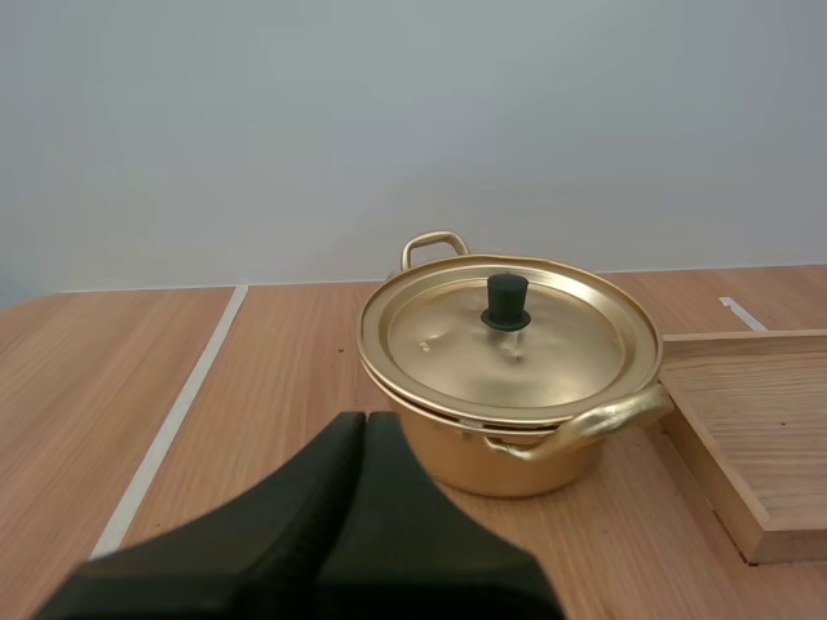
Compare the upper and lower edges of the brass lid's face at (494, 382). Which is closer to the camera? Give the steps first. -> Normal (right, down, forward): x=-0.05, y=-0.85, z=-0.52
Result: lower
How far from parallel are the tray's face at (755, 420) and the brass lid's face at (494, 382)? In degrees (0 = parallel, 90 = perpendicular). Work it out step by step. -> Normal (right, down, forward): x=-0.03, y=-0.86, z=-0.51
Other normal: x=-0.05, y=-0.85, z=-0.52
Result: 1 degree
